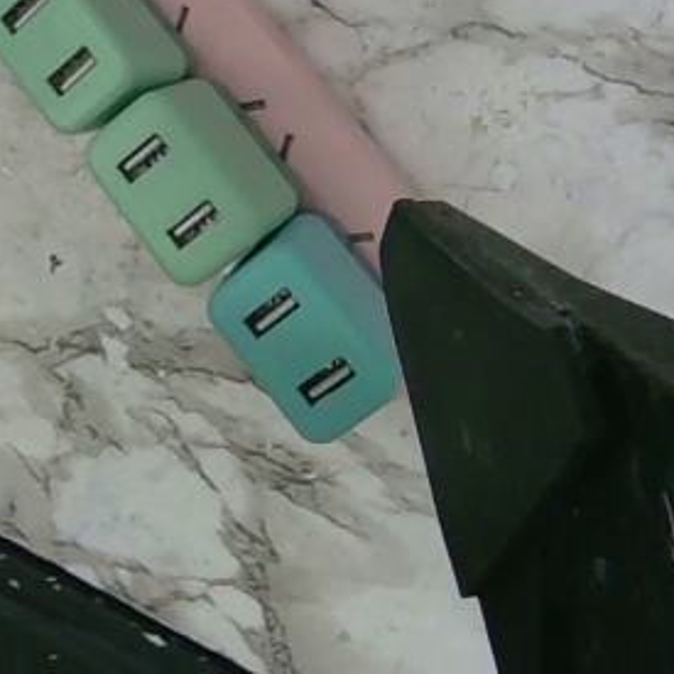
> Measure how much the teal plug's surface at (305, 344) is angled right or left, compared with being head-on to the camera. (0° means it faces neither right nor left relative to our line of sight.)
10° left
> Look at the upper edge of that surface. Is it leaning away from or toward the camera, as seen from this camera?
Toward the camera
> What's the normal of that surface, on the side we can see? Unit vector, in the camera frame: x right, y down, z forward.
(-0.13, 0.26, -0.96)
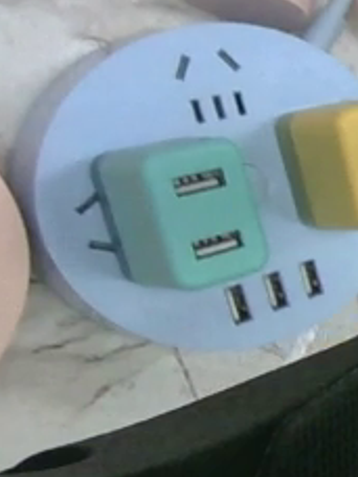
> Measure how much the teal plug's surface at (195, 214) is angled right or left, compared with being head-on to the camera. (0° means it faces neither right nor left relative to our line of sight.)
18° right
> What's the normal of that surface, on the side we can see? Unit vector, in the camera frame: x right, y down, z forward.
(0.30, 0.06, -0.95)
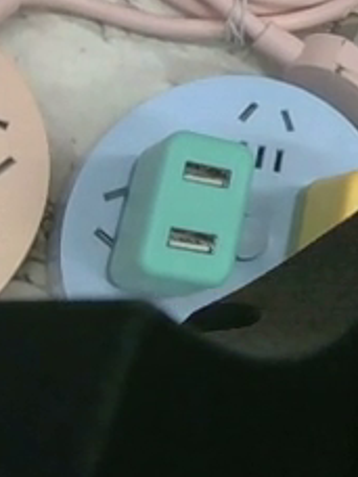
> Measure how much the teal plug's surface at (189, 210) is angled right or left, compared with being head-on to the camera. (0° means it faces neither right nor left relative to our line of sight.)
14° right
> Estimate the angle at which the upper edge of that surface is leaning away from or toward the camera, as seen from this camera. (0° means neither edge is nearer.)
6° away from the camera
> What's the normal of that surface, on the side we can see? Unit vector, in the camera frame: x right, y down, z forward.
(0.23, -0.08, -0.97)
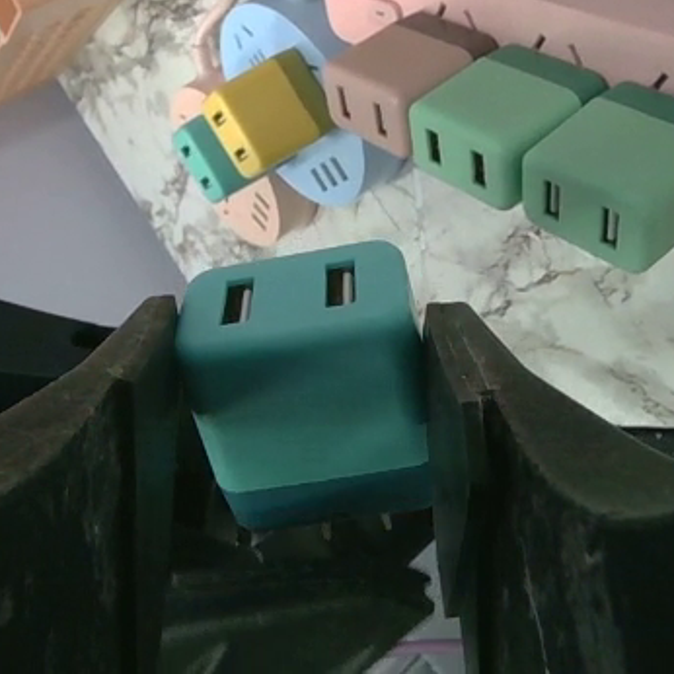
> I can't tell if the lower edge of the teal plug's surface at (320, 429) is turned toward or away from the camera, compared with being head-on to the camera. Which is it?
Away from the camera
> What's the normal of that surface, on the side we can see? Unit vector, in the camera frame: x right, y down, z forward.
(0.01, 0.61, -0.80)
